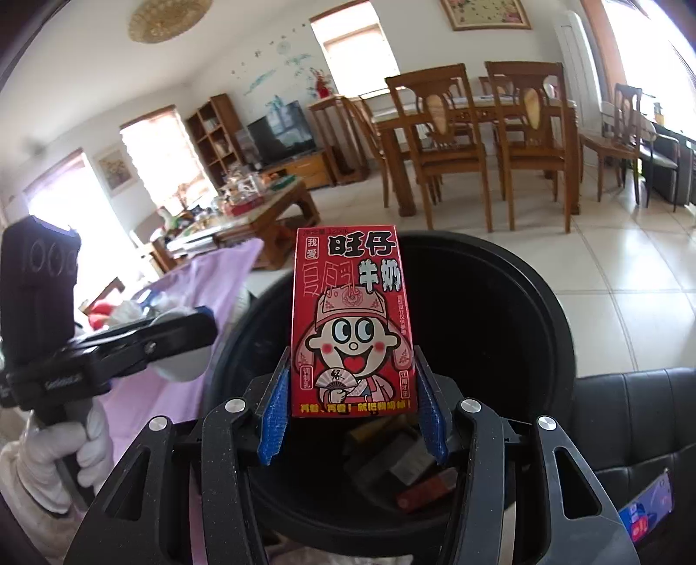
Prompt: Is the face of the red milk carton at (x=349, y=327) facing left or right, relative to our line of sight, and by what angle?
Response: 1 degree left.

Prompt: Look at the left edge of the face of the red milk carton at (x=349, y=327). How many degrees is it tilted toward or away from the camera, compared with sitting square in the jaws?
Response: 1 degree away.

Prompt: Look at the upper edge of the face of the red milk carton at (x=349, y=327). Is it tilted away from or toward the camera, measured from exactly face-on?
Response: Away.

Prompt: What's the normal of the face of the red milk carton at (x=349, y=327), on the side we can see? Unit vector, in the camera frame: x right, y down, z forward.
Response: x=-0.01, y=-0.42, z=-0.91

